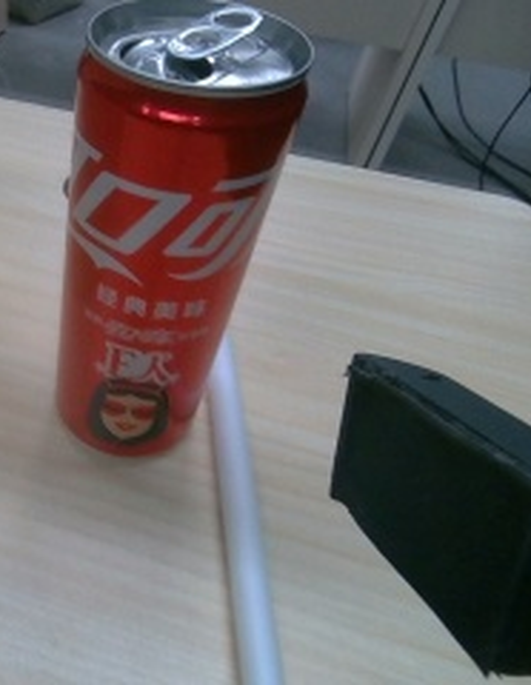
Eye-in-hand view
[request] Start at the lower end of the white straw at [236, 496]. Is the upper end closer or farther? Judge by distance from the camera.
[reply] farther
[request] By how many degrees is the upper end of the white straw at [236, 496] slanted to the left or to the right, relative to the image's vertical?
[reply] left by 7 deg
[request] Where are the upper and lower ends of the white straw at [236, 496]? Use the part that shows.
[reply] [216, 331] and [258, 684]
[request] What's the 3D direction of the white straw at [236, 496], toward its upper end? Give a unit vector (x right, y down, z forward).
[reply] (-0.13, -0.72, 0.69)
